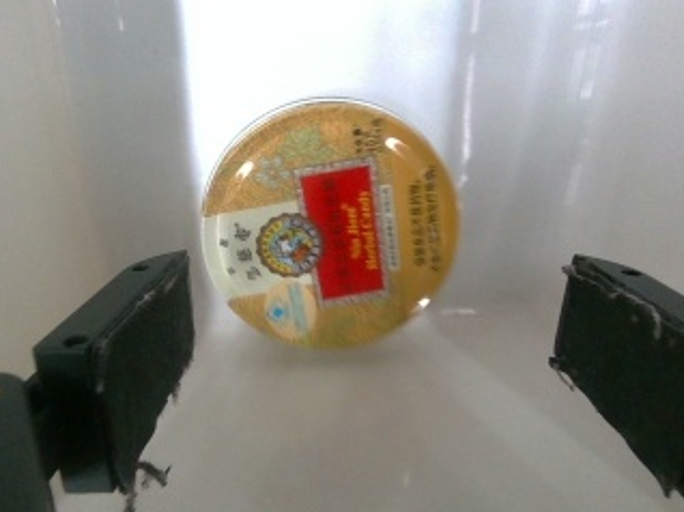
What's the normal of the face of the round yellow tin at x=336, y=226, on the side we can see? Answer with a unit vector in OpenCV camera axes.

[0.10, 0.34, -0.94]

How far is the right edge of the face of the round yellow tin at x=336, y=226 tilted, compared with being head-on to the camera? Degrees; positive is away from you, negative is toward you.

5

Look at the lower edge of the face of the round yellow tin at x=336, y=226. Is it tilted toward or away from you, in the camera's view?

away

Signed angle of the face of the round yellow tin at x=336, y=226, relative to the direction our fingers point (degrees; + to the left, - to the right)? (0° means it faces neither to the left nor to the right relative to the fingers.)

-4

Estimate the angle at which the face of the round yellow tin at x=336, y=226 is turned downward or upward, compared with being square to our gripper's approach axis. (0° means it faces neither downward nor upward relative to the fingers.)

down by 2°

